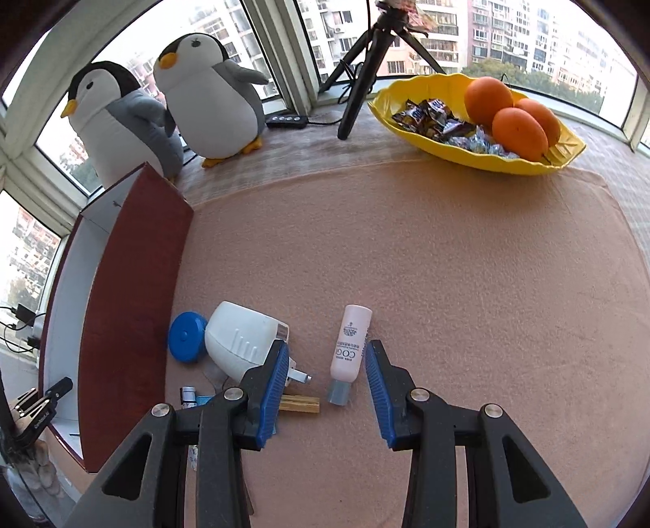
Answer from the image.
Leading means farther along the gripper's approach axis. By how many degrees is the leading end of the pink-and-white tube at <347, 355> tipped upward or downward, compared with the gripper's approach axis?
60 deg upward.
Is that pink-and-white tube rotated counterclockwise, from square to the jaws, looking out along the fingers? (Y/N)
N
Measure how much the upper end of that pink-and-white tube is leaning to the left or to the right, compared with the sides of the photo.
11 deg to the right.
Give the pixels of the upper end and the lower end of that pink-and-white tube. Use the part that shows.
<357, 304> and <337, 405>
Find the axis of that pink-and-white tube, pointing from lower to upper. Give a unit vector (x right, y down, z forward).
x=0.20, y=-0.92, z=0.32
